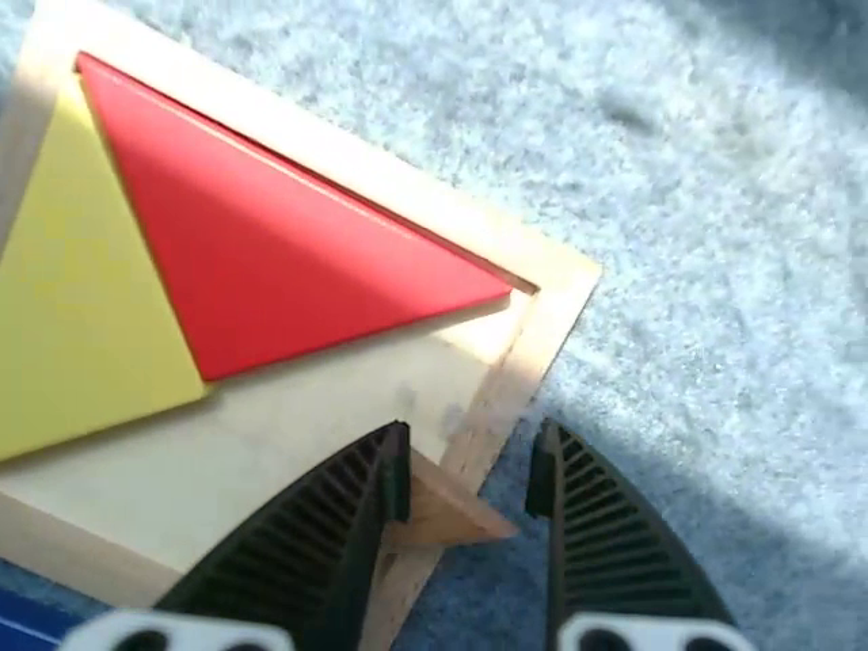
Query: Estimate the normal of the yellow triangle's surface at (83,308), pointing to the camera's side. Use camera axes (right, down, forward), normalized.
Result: [-0.04, 0.19, -0.98]
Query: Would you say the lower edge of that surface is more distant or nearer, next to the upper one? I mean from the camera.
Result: More distant
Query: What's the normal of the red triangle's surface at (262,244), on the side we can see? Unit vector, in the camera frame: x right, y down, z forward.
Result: [-0.03, 0.19, -0.98]
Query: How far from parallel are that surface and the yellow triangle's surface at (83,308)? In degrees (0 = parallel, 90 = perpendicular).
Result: 1 degree
